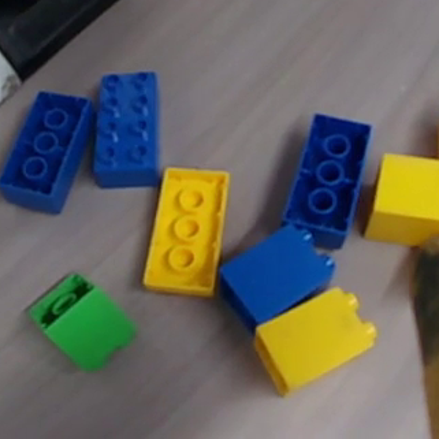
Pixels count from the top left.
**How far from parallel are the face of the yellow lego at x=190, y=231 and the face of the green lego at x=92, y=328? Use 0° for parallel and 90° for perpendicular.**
48 degrees

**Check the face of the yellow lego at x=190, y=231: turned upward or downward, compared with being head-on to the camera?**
up

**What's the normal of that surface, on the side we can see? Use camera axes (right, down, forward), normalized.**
(-0.04, -0.45, -0.89)

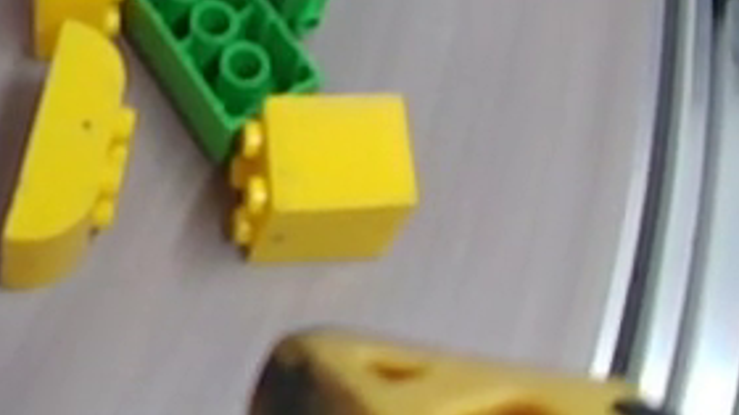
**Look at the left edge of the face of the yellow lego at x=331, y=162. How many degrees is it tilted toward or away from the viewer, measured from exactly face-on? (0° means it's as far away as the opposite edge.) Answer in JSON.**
{"direction": "toward", "degrees": 16}

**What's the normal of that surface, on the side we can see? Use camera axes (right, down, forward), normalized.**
(0.28, -0.42, -0.86)

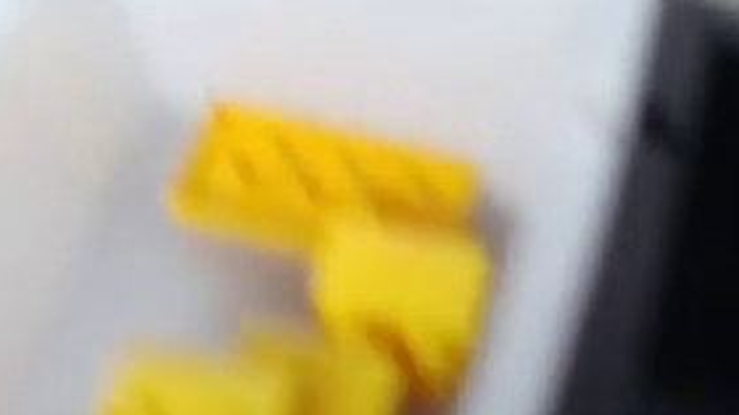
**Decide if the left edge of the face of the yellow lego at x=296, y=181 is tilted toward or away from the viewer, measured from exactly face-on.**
away

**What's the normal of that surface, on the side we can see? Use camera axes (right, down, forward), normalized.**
(-0.08, -0.53, -0.84)

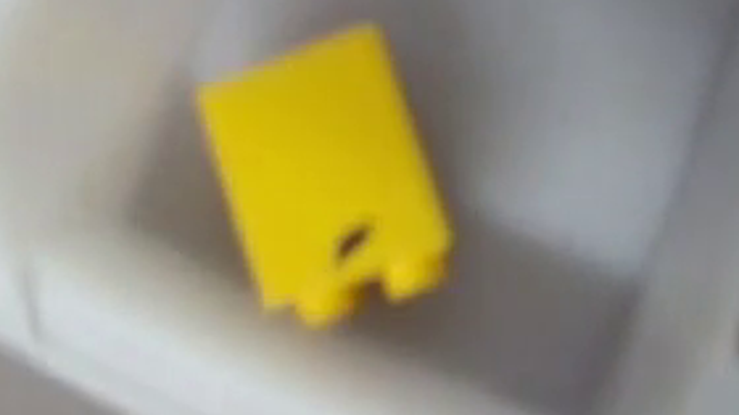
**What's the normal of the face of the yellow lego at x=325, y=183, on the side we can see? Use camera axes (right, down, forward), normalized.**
(-0.14, -0.01, -0.99)

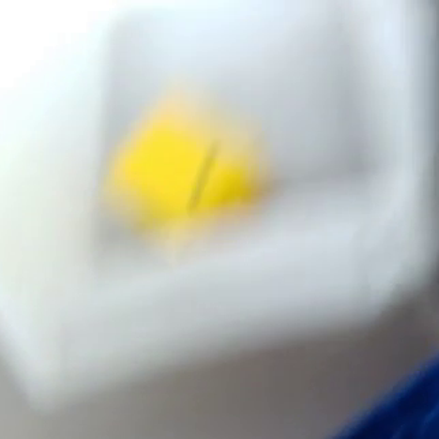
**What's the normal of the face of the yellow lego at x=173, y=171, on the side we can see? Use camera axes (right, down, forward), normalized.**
(-0.29, -0.40, -0.87)

